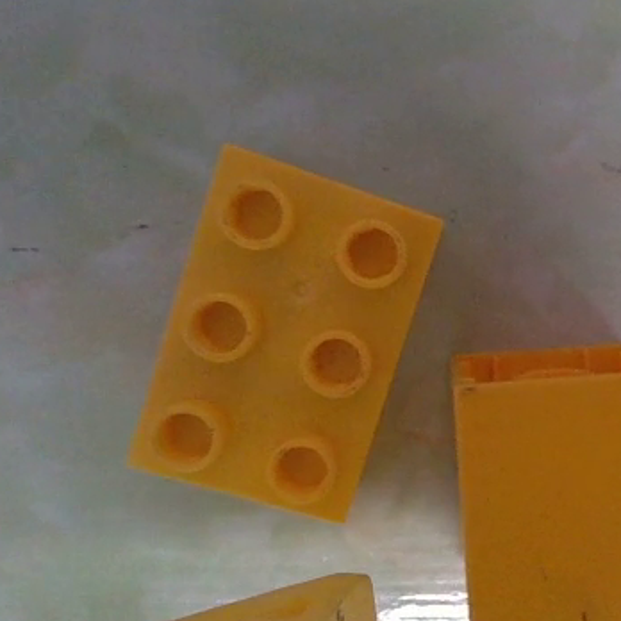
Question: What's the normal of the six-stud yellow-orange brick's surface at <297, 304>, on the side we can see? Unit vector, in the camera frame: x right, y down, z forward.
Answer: [-0.16, 0.05, -0.99]

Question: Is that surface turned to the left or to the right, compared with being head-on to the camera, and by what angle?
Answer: 10° to the left

